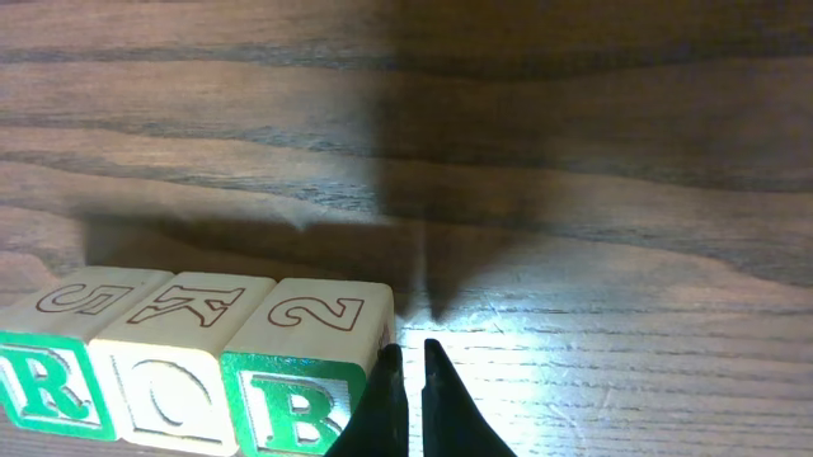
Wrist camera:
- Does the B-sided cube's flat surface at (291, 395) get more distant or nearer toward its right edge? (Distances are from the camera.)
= Nearer.
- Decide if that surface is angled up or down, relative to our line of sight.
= Down.
